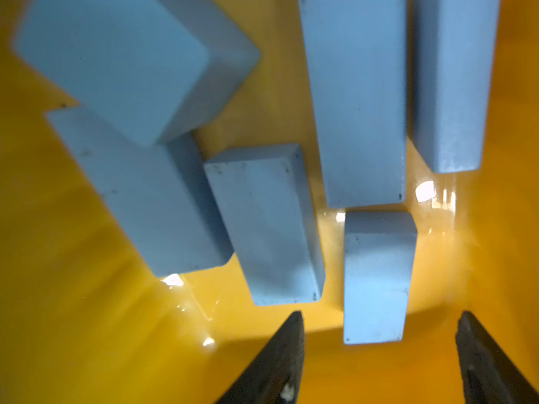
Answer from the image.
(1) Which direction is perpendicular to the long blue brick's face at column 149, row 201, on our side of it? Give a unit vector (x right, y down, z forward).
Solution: x=-0.28, y=0.51, z=-0.81
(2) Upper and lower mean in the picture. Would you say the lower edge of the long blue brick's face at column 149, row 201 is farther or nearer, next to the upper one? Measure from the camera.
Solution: farther
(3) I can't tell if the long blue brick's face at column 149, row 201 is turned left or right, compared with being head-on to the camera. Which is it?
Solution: left
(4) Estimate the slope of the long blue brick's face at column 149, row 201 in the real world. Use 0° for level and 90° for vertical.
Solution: 0°
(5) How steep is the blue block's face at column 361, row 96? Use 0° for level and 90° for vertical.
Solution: 1°
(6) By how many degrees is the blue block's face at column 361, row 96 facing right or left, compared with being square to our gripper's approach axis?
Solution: 4° right
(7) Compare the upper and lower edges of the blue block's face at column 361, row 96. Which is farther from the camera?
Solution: the lower edge
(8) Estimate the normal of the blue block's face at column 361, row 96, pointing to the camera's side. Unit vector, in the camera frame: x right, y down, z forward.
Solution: x=-0.27, y=0.52, z=-0.81
